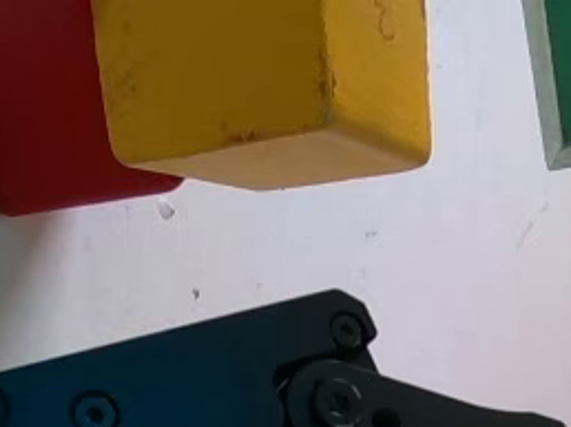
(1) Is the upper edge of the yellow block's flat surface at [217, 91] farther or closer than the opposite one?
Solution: farther
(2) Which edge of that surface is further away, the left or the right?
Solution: left
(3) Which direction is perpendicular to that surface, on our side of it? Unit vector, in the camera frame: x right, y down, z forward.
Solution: (-0.45, -0.08, -0.89)
